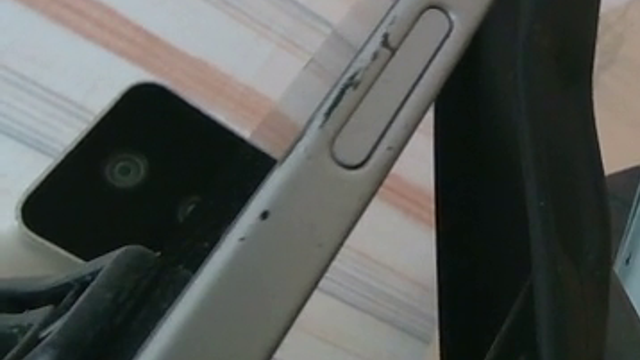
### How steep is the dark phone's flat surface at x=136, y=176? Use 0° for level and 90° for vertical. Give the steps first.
Normal (right, down, forward): (0.25, -0.22, -0.94)
Up: (-0.85, -0.51, -0.12)
Result: 90°

